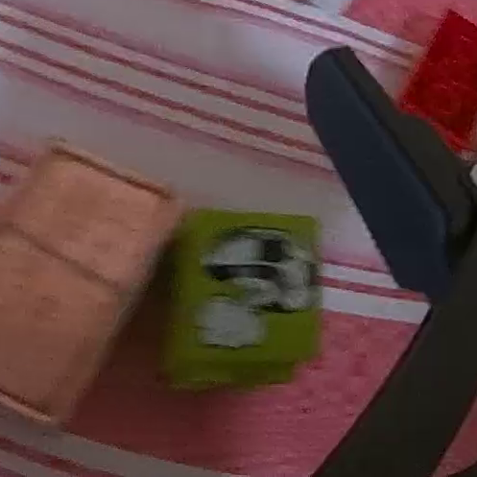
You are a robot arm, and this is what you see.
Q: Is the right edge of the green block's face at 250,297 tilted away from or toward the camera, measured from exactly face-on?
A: Away
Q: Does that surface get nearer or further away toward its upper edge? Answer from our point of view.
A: Further away
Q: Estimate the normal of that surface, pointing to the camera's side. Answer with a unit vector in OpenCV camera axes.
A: [0.33, -0.36, -0.87]
